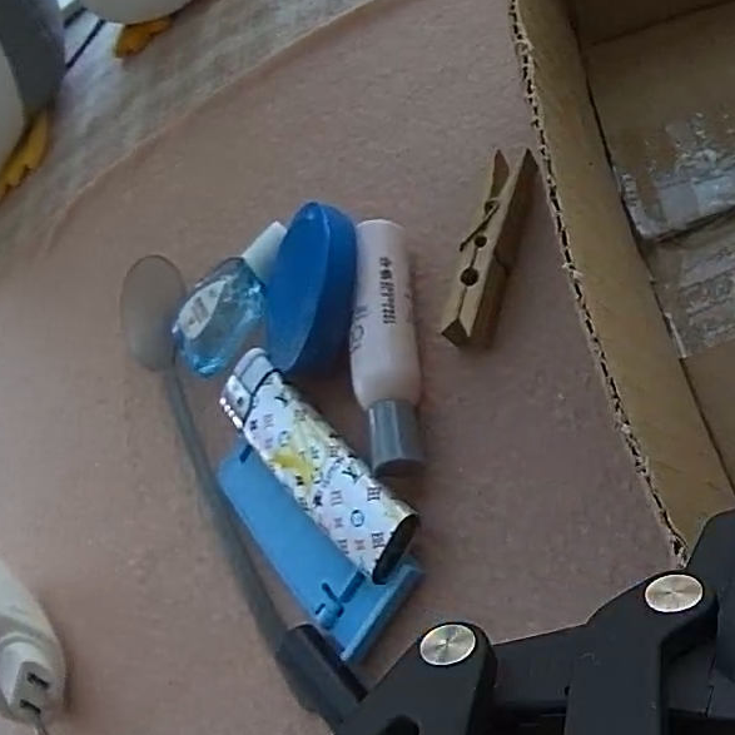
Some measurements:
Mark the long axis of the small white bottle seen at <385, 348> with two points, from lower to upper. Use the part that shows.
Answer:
<398, 477> and <383, 219>
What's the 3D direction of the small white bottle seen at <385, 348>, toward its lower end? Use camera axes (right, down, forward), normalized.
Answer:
x=0.04, y=0.94, z=-0.34
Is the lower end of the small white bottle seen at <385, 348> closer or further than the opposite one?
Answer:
Closer.
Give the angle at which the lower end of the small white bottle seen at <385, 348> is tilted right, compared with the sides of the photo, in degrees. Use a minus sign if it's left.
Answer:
3
